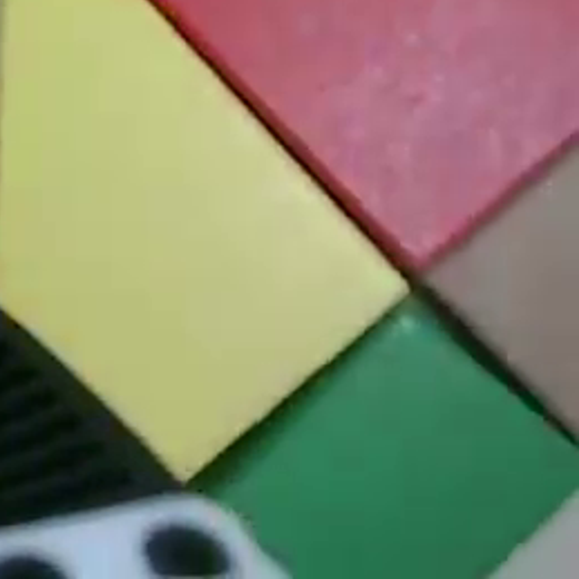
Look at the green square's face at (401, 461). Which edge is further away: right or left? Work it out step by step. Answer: Normal (right, down, forward): [0.41, 0.35, -0.84]
Result: right
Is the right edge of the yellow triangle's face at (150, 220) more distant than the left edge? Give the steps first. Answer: Normal (right, down, forward): [0.45, 0.46, -0.76]
Result: yes
